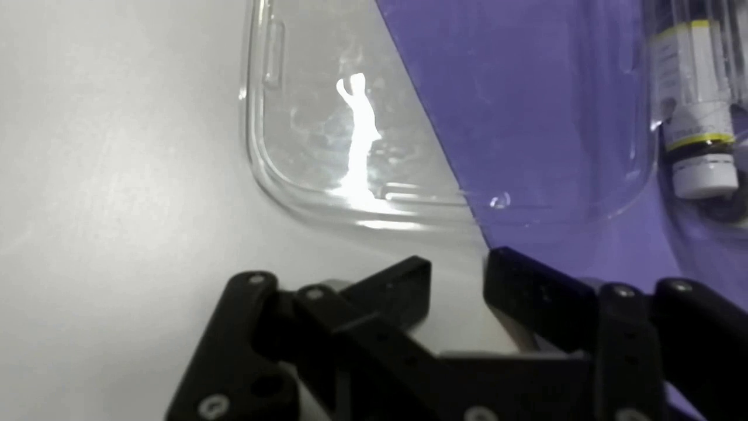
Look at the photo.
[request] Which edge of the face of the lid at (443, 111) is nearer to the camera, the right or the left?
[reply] left
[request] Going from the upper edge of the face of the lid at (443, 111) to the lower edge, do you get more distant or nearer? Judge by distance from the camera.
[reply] nearer
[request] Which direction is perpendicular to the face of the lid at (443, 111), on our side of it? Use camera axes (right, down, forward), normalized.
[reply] x=0.25, y=-0.21, z=-0.94
